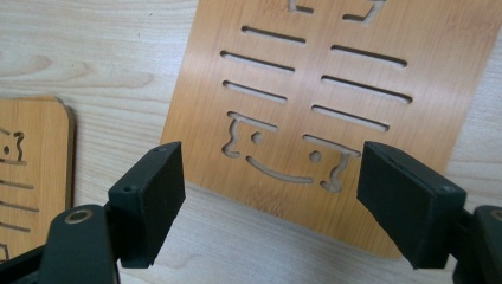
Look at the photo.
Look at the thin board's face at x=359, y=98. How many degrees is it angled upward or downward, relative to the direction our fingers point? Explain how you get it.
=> Normal (right, down, forward): (-0.27, 0.01, -0.96)
Fingers: (-0.01, -0.31, 0.95)
Result: 17 degrees upward
